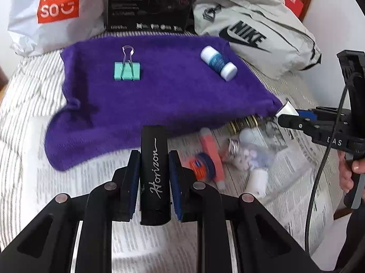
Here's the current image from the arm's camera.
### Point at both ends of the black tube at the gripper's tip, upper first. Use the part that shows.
x=152, y=125 and x=157, y=226

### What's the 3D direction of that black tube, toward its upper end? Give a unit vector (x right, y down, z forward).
x=-0.13, y=-0.88, z=0.46

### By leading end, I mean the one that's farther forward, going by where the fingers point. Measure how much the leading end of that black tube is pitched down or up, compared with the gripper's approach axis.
Up by 38 deg

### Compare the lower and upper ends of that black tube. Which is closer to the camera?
The lower end

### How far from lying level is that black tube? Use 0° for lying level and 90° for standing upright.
0 deg

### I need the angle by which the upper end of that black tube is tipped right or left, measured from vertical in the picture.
Left by 3 deg

